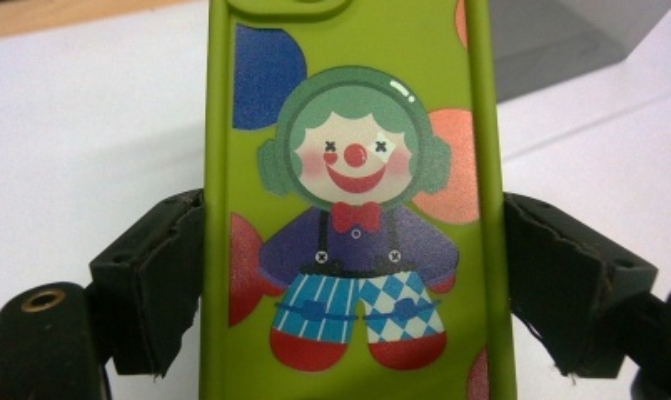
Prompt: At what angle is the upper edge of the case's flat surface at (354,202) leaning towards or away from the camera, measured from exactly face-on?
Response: 7 degrees away.

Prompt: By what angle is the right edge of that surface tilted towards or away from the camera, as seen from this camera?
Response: 6 degrees away.

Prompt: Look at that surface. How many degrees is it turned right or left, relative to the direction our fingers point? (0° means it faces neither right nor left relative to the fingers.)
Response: 0 degrees.

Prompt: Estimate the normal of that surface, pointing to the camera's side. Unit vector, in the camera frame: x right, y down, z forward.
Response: [0.05, -0.12, -0.99]

